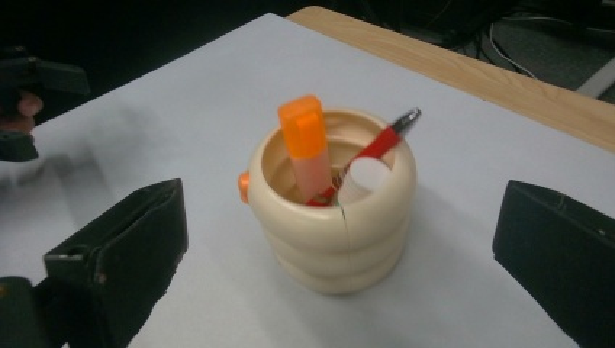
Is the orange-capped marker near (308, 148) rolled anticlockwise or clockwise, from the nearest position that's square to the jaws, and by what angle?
10° anticlockwise
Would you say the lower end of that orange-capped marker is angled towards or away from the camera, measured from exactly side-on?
Away from the camera
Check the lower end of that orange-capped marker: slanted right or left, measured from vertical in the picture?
Right
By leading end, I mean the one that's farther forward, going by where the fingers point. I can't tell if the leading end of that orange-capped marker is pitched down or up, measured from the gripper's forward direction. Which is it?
Down
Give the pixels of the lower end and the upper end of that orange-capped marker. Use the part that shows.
(317, 199) and (298, 97)
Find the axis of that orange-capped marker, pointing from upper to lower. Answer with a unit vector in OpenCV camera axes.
x=0.15, y=0.73, z=0.67
